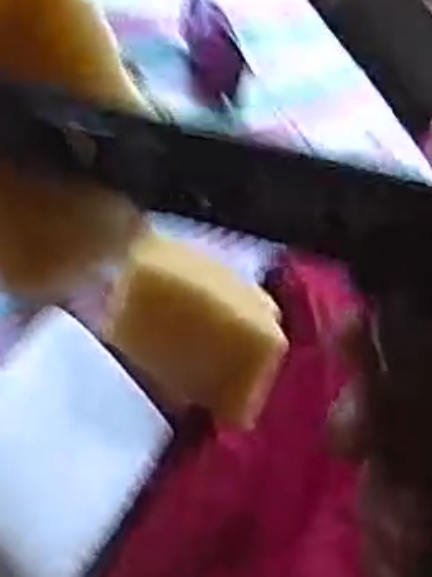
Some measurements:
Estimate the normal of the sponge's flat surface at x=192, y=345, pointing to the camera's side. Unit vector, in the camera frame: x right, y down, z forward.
x=-0.10, y=0.18, z=-0.98

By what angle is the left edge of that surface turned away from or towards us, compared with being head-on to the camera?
away from us by 7 degrees

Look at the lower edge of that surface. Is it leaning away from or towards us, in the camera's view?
away from us

